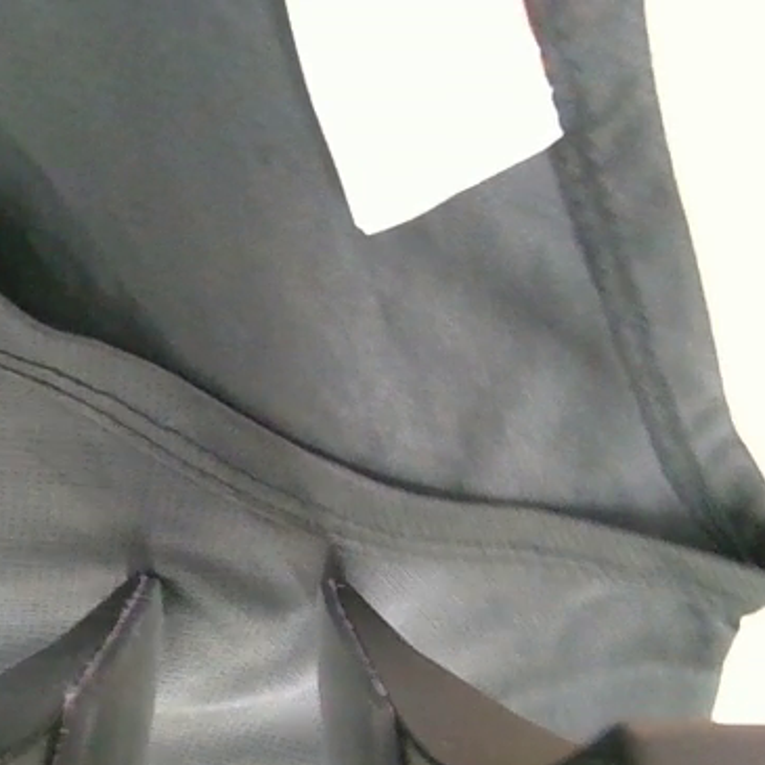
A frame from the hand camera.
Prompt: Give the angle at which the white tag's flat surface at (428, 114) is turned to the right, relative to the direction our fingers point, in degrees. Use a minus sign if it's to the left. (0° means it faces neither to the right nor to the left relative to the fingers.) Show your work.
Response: Normal (right, down, forward): [0.20, 0.58, -0.79]
Fingers: [-0.11, -0.67, 0.74]
Result: 5

